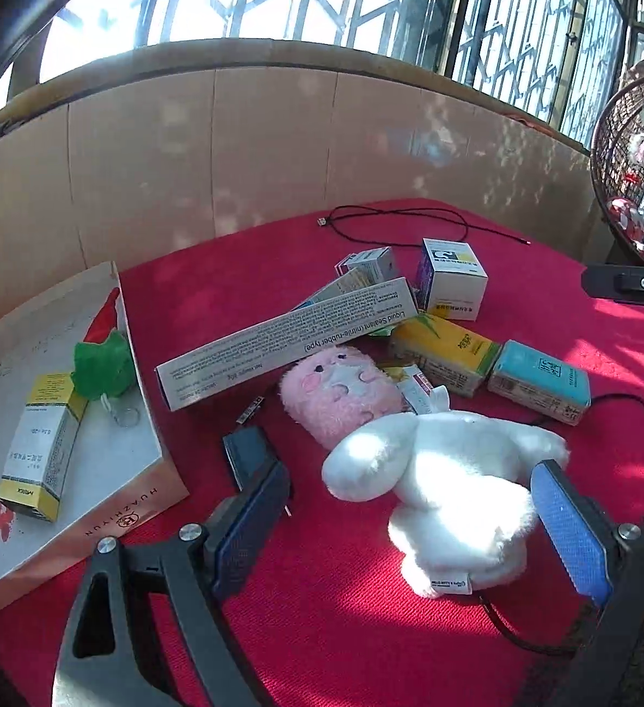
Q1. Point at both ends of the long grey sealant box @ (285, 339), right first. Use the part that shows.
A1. (411, 294) and (163, 392)

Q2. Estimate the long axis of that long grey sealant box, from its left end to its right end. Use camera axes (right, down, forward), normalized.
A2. (0.92, -0.36, 0.17)

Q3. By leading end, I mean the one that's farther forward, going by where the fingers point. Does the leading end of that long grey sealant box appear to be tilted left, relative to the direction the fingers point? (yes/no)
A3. no

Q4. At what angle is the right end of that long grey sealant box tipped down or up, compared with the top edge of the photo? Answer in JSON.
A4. {"direction": "up", "degrees": 22}

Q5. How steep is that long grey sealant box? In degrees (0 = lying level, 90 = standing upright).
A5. 8°

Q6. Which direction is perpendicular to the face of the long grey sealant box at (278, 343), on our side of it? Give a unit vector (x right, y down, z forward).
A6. (0.15, -0.09, -0.98)

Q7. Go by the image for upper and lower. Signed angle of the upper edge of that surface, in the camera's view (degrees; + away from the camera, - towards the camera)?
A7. 7

